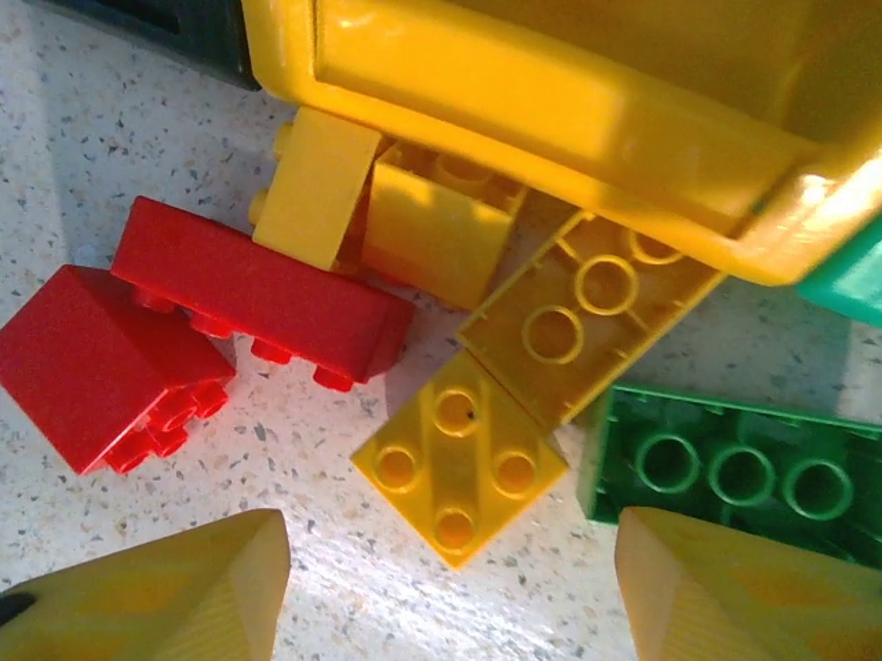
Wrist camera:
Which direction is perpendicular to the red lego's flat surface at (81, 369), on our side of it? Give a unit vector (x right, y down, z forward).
[-0.10, 0.00, -0.99]
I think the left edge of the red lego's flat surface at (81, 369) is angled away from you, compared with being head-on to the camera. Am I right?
Yes
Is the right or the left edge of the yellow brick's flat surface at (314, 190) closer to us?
Right
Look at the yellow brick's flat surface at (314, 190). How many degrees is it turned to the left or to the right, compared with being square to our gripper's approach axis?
Left by 6°
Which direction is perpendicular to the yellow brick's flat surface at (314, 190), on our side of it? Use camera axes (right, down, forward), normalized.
[-0.11, 0.03, -0.99]
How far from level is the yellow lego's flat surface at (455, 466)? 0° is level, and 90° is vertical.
4°
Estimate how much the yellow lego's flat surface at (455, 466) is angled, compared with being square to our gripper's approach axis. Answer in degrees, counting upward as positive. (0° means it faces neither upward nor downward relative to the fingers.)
28
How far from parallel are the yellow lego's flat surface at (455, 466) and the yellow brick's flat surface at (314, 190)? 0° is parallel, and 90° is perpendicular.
5°
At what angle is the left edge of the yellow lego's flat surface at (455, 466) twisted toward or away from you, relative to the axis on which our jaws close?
Away by 3°
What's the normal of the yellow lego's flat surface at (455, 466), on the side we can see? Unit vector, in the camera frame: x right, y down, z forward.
[-0.07, -0.05, -1.00]
